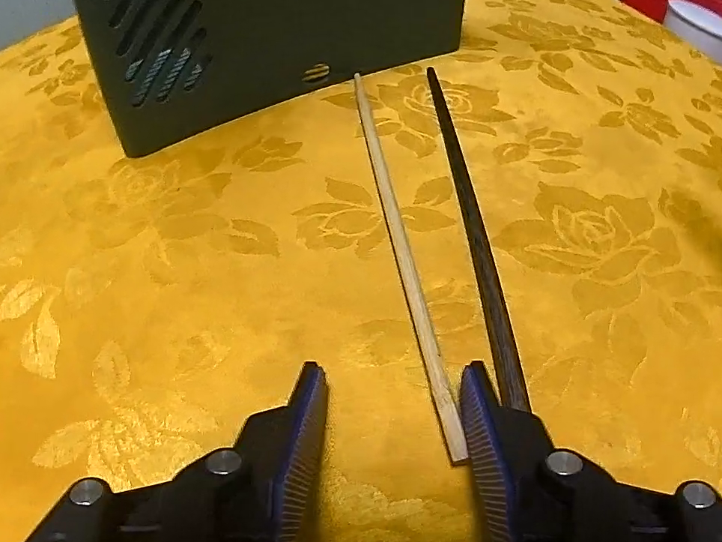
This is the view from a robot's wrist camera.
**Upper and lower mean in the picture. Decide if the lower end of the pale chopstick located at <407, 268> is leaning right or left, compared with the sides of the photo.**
Right

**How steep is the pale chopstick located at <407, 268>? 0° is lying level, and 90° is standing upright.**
1 deg

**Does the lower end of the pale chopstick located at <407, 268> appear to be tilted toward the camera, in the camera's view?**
Yes

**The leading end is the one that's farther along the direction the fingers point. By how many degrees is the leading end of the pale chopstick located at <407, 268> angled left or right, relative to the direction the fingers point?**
13 deg left

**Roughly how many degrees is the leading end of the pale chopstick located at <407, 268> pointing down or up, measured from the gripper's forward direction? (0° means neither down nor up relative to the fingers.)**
36 deg up

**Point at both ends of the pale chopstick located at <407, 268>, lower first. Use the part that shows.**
<460, 462> and <353, 75>

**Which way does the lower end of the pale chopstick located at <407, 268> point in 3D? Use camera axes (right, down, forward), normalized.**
[0.15, 0.78, -0.61]

